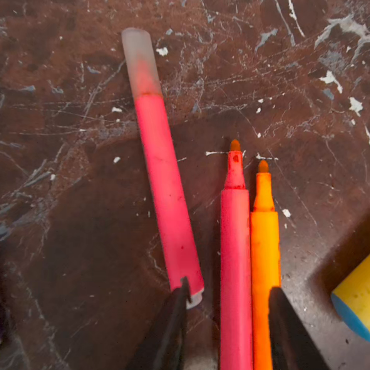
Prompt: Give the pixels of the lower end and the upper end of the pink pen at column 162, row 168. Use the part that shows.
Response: column 191, row 307 and column 133, row 27

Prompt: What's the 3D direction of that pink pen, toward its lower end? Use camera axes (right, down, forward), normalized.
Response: [0.23, 0.97, -0.10]

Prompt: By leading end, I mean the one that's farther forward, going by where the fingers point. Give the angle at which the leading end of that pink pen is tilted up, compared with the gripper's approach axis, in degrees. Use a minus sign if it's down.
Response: 54

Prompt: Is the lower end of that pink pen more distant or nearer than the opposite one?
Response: Nearer.

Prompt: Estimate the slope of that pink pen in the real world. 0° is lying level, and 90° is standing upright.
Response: 1°.

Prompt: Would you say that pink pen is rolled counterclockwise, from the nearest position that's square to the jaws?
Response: Yes.

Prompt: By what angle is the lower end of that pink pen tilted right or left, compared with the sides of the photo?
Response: 12° right.

